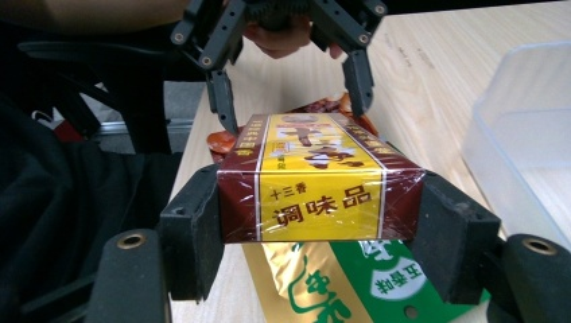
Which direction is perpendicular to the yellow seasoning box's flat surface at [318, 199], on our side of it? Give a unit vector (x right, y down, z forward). (0.03, 0.22, -0.97)
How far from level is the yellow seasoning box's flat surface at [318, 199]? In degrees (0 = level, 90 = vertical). 57 degrees
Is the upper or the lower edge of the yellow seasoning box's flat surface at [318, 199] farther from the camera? the lower edge
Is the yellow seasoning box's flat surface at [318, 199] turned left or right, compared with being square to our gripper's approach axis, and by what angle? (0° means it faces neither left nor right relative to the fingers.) right by 1 degree
